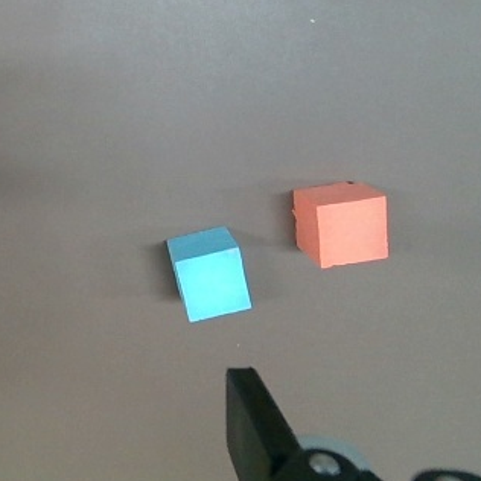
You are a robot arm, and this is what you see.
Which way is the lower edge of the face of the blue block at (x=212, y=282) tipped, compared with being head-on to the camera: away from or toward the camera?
Away.
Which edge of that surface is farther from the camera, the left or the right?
The right edge.
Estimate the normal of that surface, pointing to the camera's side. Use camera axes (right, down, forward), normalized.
(0.24, 0.32, -0.92)
